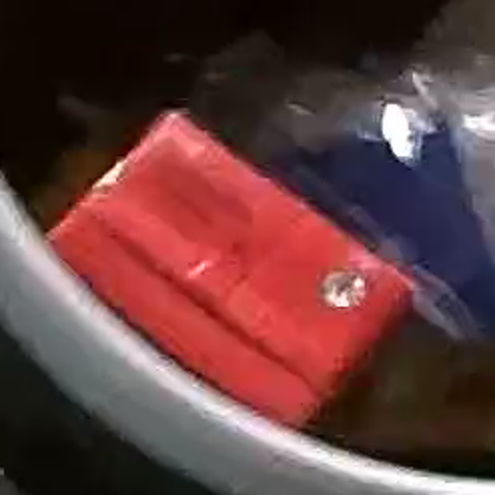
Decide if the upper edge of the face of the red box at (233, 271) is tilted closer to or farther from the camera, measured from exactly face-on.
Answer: Farther
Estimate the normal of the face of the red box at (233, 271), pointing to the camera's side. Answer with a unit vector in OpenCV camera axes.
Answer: [0.01, -0.36, -0.93]
